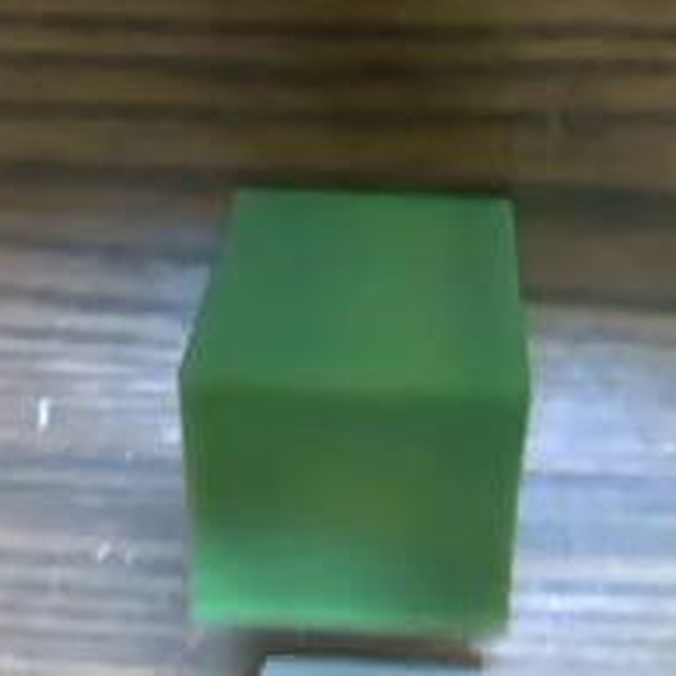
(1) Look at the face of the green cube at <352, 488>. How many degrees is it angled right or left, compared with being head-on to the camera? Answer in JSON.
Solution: {"direction": "left", "degrees": 4}
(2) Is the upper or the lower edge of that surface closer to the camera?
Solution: the upper edge
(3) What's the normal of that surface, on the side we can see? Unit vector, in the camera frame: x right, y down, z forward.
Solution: x=-0.07, y=0.59, z=-0.80
